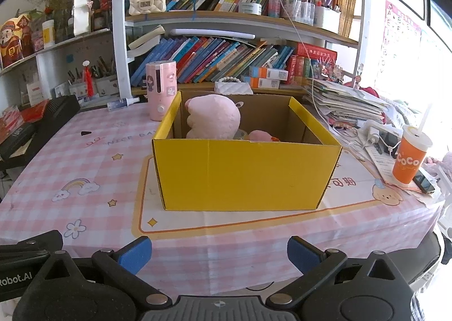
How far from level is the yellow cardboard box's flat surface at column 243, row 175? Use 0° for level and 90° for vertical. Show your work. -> Normal (right, down, forward): x=0.06, y=0.56, z=-0.82
Up: x=0.06, y=-0.83, z=-0.56
Result: 90°.
